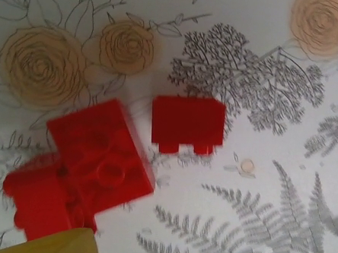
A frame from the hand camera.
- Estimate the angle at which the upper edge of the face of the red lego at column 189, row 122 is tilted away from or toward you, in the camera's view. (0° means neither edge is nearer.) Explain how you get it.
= Normal (right, down, forward): (-0.03, 0.19, -0.98)
Result: Toward me by 10°.
